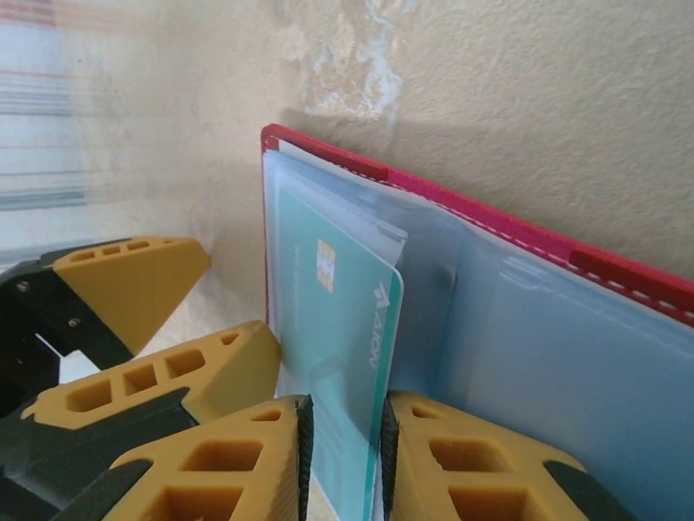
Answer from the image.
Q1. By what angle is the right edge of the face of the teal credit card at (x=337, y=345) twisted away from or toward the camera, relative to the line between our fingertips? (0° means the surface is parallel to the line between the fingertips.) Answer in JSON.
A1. {"direction": "toward", "degrees": 58}

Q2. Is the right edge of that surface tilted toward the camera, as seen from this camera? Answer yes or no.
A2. Yes.

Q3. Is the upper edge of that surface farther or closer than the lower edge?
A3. Closer.

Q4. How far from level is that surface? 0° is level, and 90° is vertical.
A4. 7 degrees.

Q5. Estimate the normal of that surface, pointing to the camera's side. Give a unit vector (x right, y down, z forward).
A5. x=-0.85, y=0.17, z=-0.49

